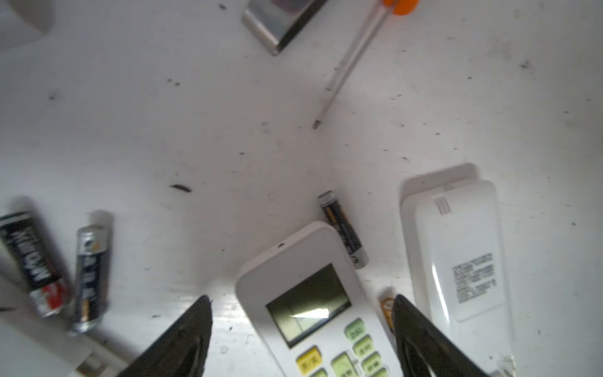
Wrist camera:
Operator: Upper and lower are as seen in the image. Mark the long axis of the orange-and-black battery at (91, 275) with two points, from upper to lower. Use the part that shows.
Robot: (95, 224) and (87, 331)
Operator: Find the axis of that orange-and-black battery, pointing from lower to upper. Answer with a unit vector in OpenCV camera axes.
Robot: [0.13, -0.99, -0.07]
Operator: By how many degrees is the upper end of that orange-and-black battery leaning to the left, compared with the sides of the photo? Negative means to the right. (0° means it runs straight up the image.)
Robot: -4
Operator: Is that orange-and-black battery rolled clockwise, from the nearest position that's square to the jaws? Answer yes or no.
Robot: Yes.
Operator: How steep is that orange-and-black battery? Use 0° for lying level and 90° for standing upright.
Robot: 0 degrees.
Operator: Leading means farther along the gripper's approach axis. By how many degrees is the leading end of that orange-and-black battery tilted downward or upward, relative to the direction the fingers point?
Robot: 66 degrees upward.
